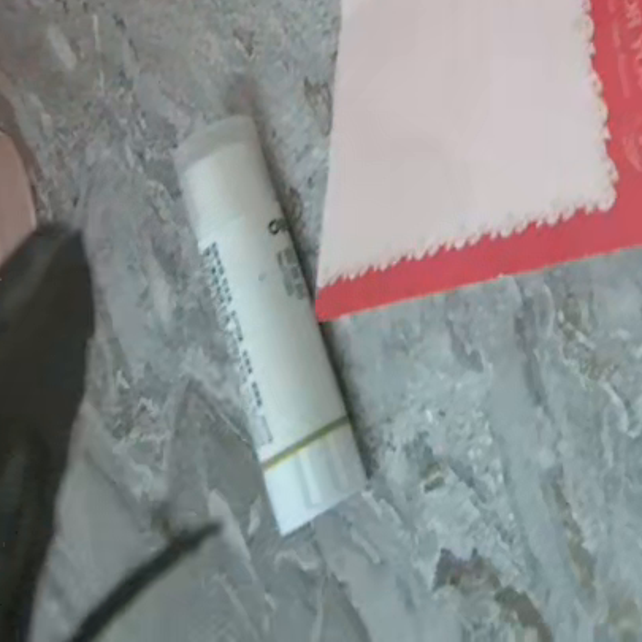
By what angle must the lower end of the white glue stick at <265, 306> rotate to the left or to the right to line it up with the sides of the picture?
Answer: turn it 17° to the left
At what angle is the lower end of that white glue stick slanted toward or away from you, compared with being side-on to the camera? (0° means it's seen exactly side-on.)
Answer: 7° toward me
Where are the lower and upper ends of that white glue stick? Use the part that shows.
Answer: <327, 511> and <210, 125>
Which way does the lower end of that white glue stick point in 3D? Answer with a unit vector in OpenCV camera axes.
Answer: [0.39, 0.92, -0.09]
